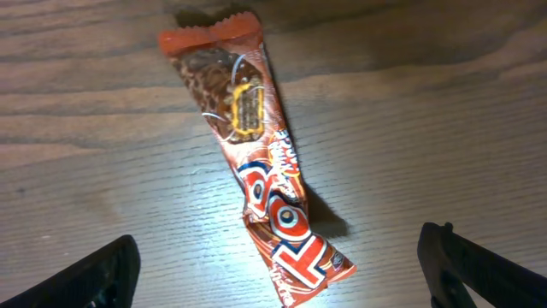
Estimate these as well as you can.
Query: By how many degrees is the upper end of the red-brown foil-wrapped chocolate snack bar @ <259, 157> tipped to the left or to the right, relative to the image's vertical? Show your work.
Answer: Ends: upper <208, 14>; lower <310, 299>
Result: 20° left
